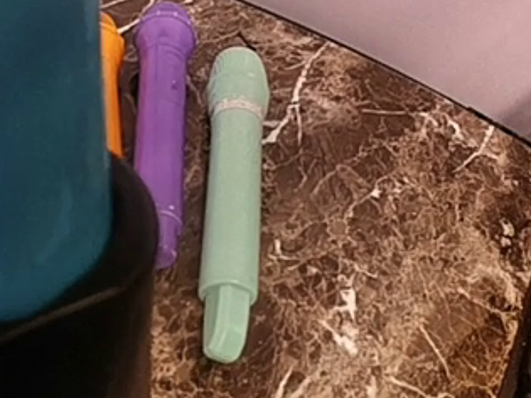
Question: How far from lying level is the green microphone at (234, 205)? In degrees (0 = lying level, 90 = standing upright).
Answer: 4 degrees

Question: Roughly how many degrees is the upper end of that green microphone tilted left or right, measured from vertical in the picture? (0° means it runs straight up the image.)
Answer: right by 2 degrees

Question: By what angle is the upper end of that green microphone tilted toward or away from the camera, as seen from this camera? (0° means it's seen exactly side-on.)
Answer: away from the camera by 41 degrees

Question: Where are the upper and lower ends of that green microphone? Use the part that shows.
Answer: (237, 47) and (225, 362)

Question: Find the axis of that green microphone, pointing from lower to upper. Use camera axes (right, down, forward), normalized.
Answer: (0.00, -0.79, 0.62)

